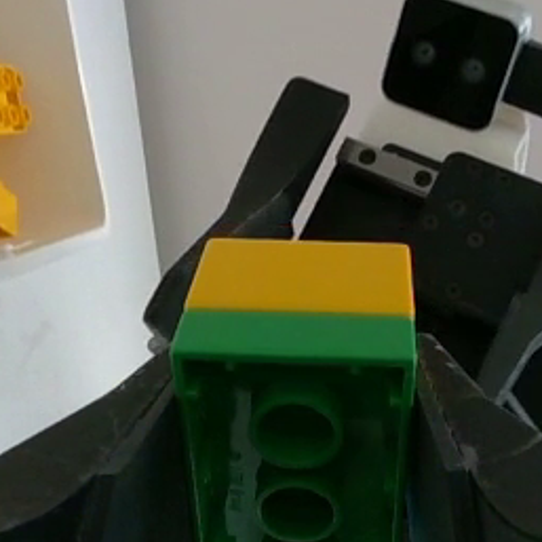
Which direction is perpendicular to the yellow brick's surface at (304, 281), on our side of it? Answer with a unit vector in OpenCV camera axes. x=-0.02, y=-0.83, z=-0.55
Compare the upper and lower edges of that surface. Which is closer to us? The lower edge
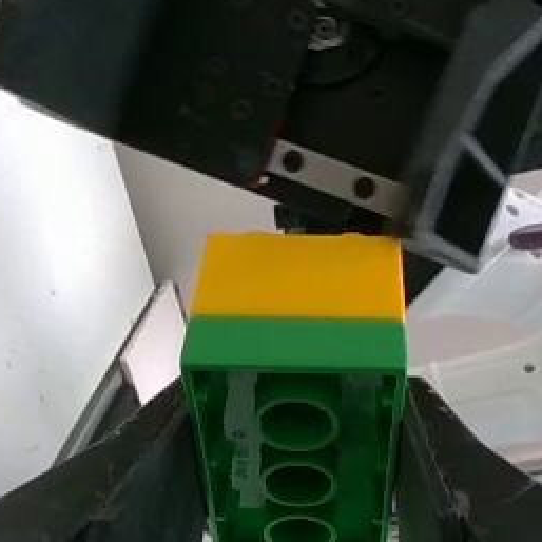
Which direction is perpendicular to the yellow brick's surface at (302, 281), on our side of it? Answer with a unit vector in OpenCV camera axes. x=-0.04, y=-0.72, z=-0.69
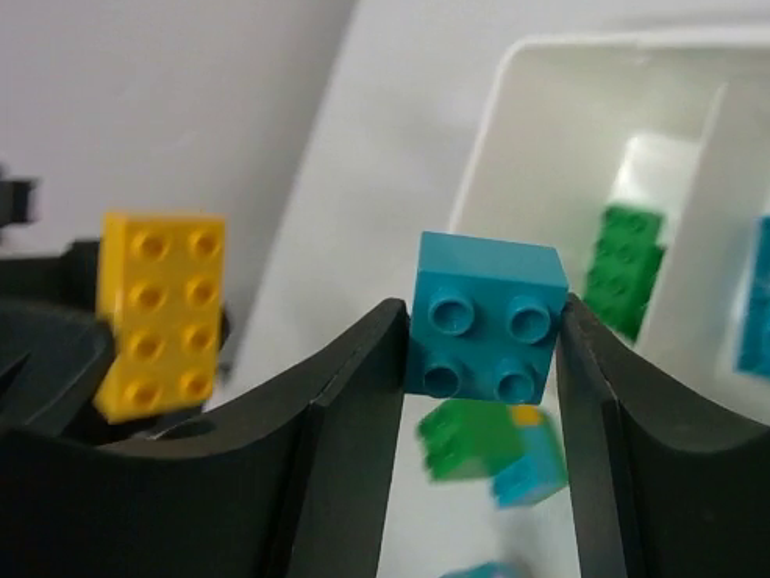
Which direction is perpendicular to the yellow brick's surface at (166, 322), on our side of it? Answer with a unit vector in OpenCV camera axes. x=0.51, y=0.25, z=-0.82
